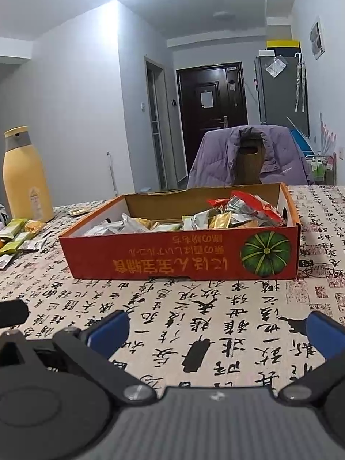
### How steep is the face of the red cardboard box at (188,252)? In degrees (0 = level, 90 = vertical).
87°

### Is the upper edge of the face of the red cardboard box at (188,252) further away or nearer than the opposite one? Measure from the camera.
nearer

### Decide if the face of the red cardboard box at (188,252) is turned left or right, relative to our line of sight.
left

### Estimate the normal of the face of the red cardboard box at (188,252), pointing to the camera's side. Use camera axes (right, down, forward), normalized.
x=-0.27, y=0.43, z=-0.86

